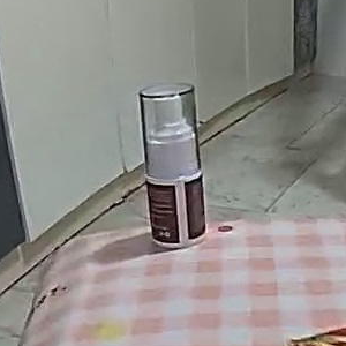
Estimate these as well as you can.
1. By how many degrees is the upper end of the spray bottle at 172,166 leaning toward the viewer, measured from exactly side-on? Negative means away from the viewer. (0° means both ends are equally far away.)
10
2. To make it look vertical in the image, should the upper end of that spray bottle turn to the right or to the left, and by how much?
turn it right by 4°
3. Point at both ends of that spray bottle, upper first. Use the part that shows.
167,85 and 179,247
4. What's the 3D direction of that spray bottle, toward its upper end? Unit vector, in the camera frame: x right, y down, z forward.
(-0.08, -0.98, -0.17)
